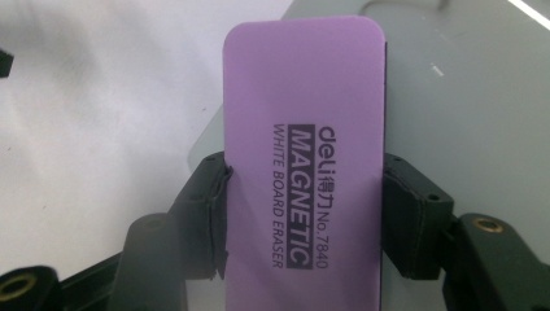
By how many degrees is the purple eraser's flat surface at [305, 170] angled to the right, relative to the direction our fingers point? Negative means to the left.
-10
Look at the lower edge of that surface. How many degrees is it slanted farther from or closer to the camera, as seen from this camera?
5 deg farther
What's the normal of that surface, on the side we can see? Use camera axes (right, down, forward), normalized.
[-0.15, 0.03, -0.99]
